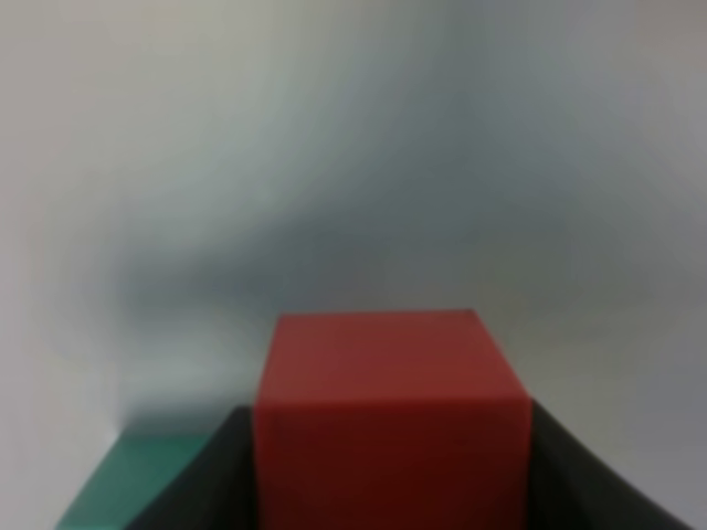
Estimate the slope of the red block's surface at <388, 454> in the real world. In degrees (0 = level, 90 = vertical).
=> 5°
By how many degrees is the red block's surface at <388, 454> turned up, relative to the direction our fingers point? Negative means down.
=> 14
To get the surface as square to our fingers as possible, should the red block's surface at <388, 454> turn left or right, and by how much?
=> turn it 1° left
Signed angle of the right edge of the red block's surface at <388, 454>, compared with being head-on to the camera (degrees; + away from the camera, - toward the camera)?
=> 6
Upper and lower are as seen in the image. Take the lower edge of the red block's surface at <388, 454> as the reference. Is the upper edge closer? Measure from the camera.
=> yes
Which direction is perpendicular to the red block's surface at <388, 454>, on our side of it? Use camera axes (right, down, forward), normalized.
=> x=0.04, y=0.15, z=-0.99
